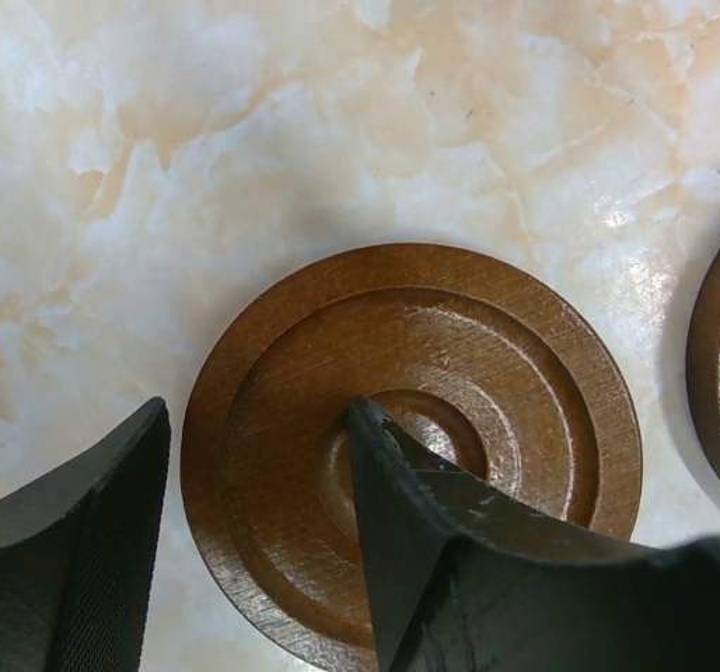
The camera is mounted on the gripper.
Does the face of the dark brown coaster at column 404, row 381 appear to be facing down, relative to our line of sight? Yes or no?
yes

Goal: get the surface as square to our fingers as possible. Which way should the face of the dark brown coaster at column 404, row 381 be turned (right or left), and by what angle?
turn it 7° right

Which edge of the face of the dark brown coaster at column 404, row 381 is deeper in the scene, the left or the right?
right

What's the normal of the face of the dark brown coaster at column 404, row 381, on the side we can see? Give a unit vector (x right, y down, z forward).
x=0.08, y=0.10, z=-0.99

